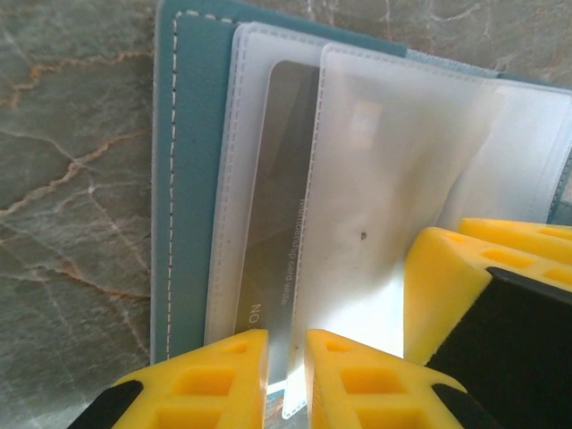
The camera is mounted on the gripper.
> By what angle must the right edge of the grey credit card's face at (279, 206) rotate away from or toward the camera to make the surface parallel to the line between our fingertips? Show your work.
Normal (right, down, forward): (0.43, 0.35, -0.83)
Line between the fingertips: (1.00, -0.02, -0.01)
Result: turn it 26° toward the camera
